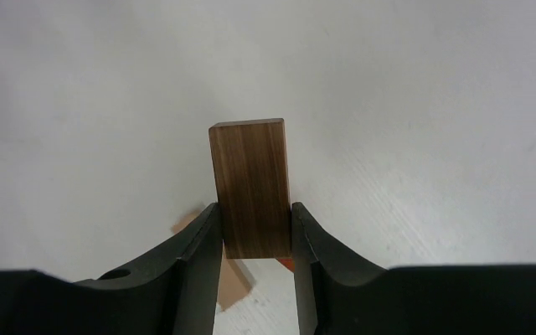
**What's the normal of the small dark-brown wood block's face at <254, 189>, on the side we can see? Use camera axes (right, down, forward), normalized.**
(-0.06, 0.24, -0.97)

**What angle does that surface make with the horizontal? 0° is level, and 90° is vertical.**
18 degrees

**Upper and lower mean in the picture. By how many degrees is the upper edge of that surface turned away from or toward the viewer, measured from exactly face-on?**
18 degrees toward

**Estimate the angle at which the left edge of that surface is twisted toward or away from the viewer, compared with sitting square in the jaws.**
3 degrees away

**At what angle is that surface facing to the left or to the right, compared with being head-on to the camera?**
6 degrees left

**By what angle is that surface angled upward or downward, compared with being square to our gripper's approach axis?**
36 degrees up

